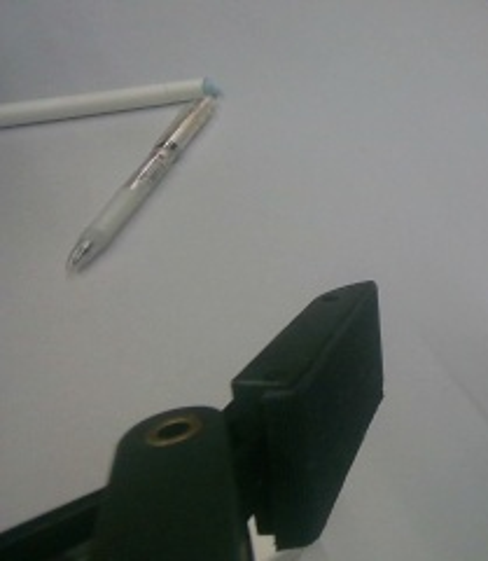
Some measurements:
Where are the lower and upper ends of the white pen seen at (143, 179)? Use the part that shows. (70, 270) and (211, 95)
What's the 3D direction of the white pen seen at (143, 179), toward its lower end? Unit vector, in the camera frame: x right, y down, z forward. [-0.38, 0.79, -0.49]
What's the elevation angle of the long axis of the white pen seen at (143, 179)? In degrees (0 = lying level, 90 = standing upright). 0°
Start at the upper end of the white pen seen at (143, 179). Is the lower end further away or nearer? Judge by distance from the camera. nearer
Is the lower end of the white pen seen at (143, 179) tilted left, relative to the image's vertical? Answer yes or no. yes
